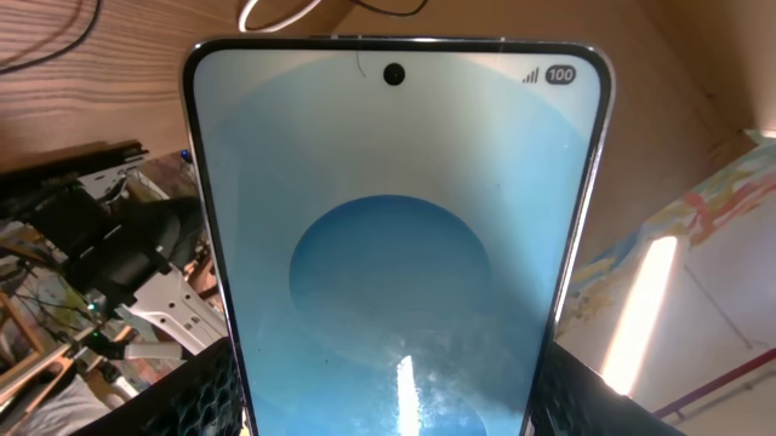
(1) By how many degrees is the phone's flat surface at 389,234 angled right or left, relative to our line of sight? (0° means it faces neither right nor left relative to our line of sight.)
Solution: 1 degree left
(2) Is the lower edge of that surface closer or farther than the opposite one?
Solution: farther
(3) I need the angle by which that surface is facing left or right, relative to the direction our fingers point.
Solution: 0 degrees
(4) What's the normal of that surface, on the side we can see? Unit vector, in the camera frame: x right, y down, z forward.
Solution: (-0.01, 0.37, -0.93)
